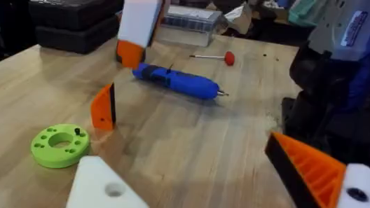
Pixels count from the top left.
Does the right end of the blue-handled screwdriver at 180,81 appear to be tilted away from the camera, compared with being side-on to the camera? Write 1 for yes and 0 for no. 0
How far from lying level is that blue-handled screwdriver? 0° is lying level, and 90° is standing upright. 0 degrees
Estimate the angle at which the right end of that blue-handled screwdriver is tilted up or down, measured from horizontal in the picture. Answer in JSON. {"direction": "down", "degrees": 17}
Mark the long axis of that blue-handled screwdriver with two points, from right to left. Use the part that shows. 227,96 and 133,67
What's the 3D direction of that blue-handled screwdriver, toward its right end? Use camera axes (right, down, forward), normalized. x=0.89, y=0.31, z=-0.32
